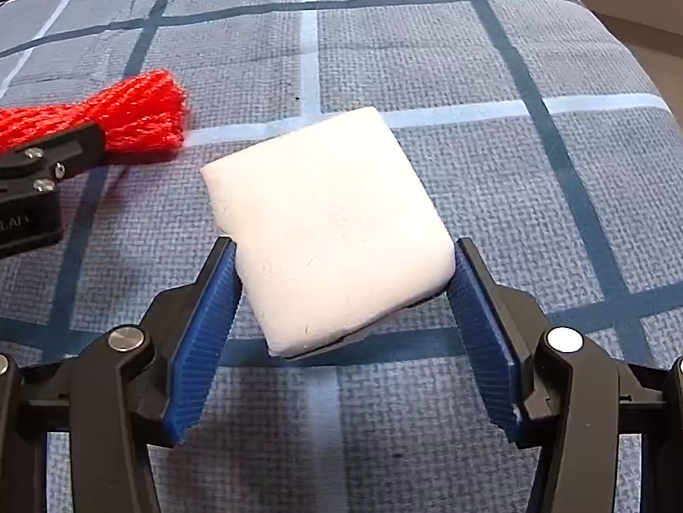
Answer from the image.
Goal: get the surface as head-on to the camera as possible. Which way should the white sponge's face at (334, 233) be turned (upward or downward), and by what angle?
turn it down by 25 deg
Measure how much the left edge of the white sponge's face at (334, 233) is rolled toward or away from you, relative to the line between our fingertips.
away by 5 deg
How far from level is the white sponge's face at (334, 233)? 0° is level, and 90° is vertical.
7 deg
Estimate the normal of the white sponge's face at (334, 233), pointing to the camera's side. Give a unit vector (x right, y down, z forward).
x=-0.07, y=-0.37, z=-0.93
